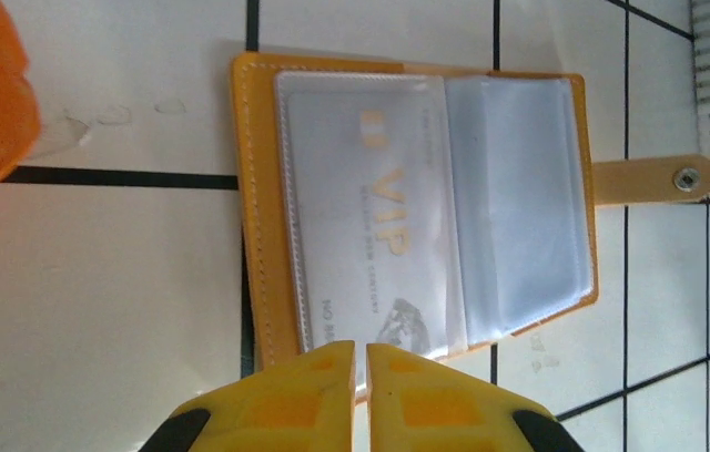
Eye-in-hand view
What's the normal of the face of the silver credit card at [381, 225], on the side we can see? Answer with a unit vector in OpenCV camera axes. x=0.51, y=0.03, z=-0.86
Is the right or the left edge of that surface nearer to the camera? left
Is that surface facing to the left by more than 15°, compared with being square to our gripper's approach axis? no
